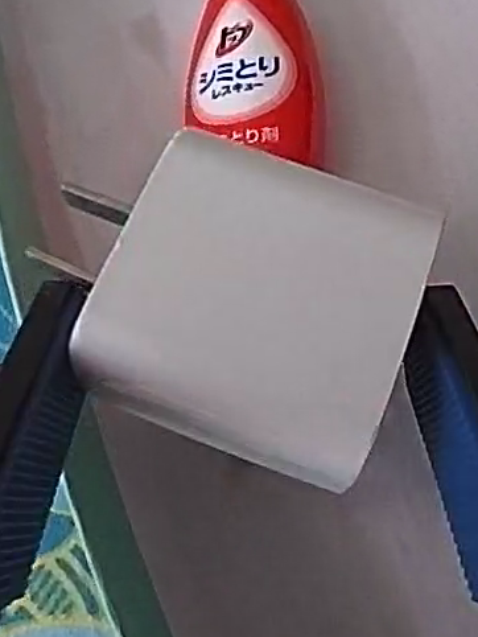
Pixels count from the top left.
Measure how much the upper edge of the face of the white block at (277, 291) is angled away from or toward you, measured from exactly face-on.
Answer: 16° away from me.
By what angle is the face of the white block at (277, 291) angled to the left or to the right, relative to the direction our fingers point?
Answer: 1° to the right.
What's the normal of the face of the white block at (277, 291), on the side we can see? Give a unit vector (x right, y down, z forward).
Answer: [0.02, -0.24, -0.97]
